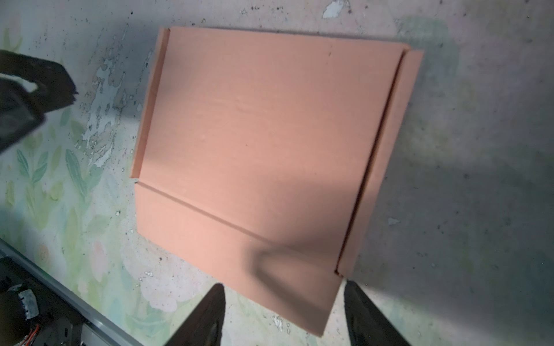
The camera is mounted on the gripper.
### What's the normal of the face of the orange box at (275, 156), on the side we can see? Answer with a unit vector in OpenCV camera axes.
x=-0.35, y=-0.03, z=-0.94

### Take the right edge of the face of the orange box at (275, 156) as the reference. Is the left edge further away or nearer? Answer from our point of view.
Further away

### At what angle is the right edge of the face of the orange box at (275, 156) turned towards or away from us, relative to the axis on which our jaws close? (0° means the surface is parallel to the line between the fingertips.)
Towards us by 19 degrees

